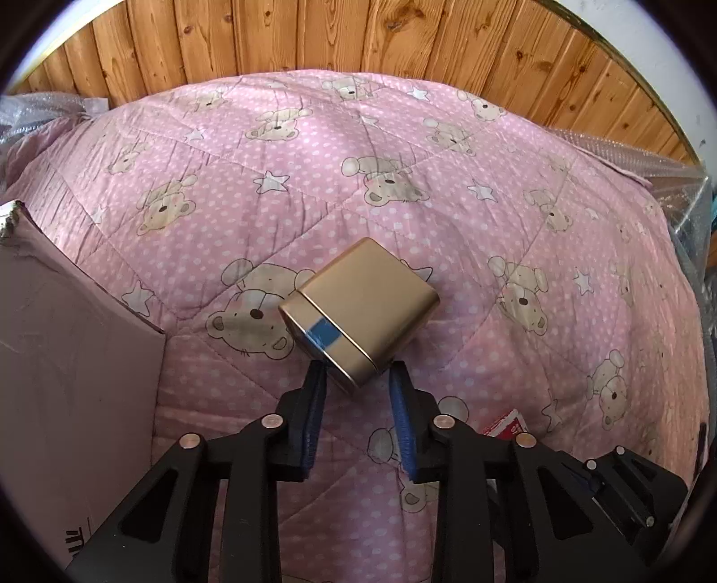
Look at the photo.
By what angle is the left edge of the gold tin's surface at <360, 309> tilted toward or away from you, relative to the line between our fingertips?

2° toward

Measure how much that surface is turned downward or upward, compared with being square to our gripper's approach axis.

42° up

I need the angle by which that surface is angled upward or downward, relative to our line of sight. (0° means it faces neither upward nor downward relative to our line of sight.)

24° up

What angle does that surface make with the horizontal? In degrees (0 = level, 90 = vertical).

4°

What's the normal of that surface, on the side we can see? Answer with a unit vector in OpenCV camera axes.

x=0.06, y=-0.46, z=-0.89

